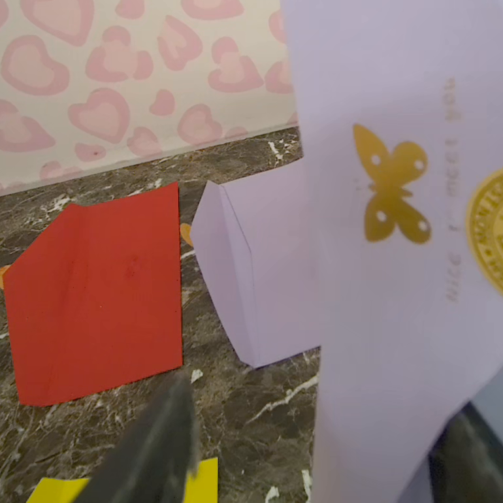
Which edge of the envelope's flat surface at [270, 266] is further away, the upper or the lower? upper
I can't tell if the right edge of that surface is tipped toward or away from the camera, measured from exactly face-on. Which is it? toward
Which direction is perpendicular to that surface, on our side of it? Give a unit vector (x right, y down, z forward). x=-0.18, y=-0.63, z=-0.75
